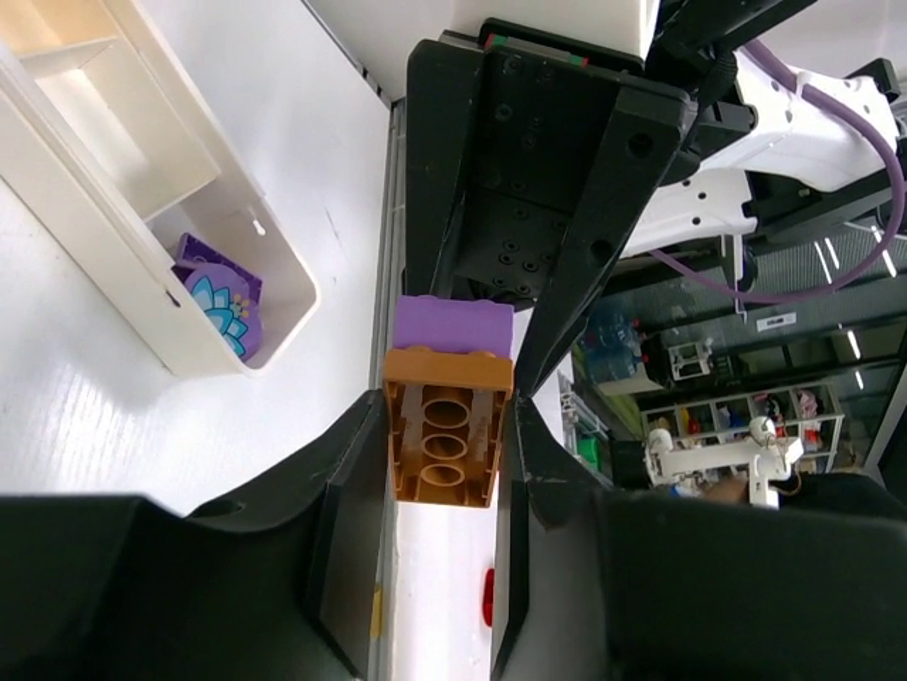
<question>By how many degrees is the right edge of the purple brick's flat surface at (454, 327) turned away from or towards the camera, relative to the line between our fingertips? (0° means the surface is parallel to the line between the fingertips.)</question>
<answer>1 degree towards</answer>
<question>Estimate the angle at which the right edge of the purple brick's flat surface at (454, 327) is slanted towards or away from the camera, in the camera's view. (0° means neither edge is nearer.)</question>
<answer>1 degree towards</answer>
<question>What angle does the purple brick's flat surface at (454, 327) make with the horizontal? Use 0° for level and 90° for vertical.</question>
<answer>61 degrees</answer>
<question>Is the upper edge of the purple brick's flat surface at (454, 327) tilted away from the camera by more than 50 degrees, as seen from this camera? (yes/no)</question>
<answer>no</answer>
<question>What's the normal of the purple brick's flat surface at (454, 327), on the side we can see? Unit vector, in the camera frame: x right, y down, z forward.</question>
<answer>x=-0.02, y=-0.47, z=-0.88</answer>
